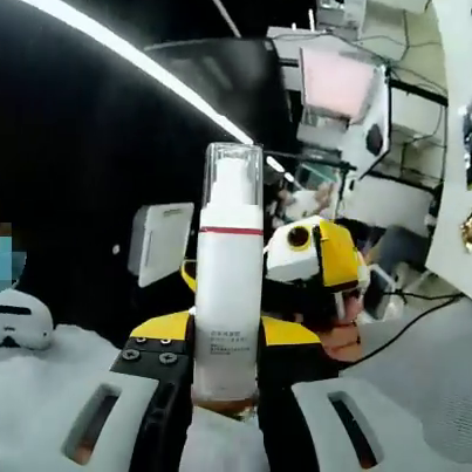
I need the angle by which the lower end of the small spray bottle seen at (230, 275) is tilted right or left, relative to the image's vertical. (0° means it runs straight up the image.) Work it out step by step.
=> Ends: lower (223, 404); upper (234, 143)
Result: 2 deg left
